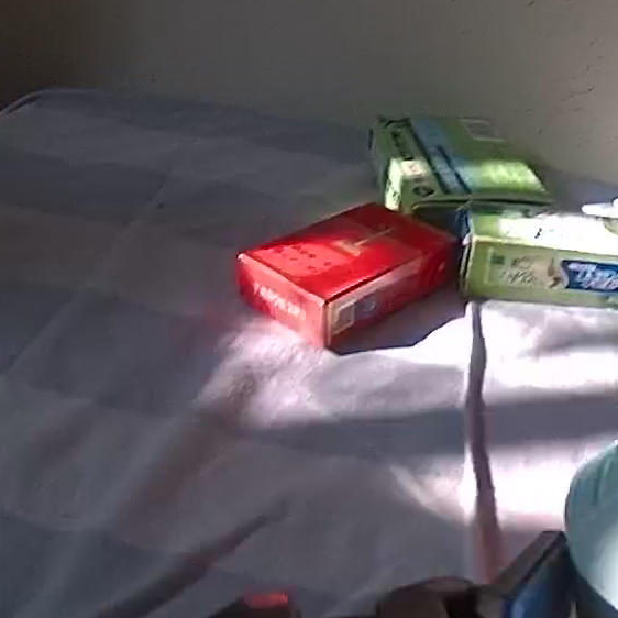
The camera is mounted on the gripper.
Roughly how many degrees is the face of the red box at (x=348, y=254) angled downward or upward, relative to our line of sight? 62° up.
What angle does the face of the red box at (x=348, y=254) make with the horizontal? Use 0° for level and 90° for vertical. 3°.
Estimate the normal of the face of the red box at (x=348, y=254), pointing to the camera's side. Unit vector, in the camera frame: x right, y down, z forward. (0.01, -0.85, -0.53)
